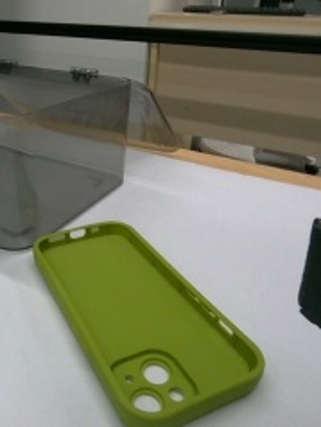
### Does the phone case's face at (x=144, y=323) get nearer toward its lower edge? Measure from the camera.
Yep

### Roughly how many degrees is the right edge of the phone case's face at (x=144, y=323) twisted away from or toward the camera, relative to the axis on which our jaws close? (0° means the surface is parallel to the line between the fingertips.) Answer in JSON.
{"direction": "none", "degrees": 0}

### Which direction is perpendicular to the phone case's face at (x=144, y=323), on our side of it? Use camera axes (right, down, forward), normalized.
[0.09, -0.88, -0.47]

